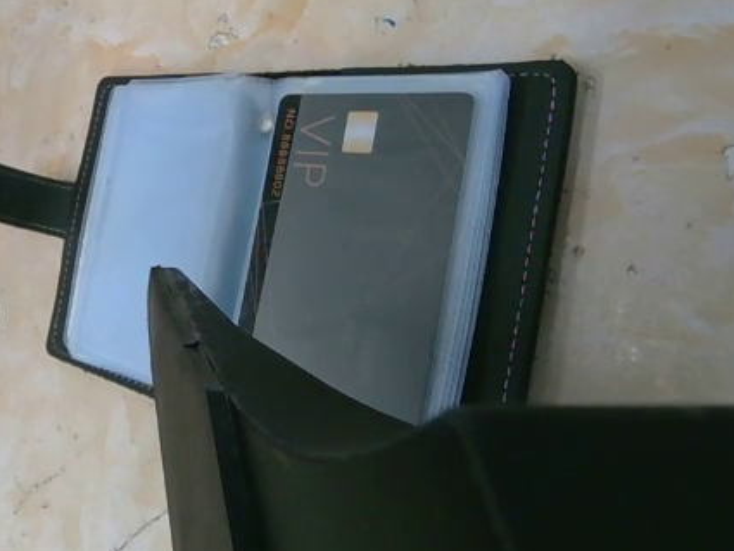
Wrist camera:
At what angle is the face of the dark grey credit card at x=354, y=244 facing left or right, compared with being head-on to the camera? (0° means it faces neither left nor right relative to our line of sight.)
28° left

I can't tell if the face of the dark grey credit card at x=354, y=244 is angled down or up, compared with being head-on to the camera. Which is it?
Up

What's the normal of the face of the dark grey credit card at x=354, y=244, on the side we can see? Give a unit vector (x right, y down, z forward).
(-0.45, -0.10, -0.89)

